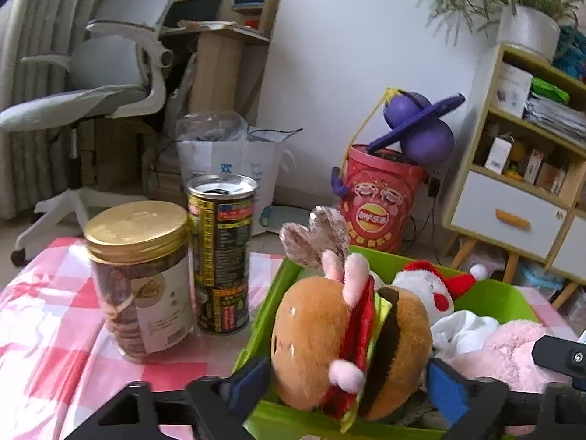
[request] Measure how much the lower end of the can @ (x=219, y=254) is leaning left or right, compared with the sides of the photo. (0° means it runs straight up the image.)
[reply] Right by 2 degrees
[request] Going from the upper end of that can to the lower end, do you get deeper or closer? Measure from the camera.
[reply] Deeper
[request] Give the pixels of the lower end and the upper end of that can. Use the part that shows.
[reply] (x=224, y=334) and (x=219, y=174)
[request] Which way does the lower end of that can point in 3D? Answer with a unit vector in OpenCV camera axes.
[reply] [-0.09, 0.92, 0.38]
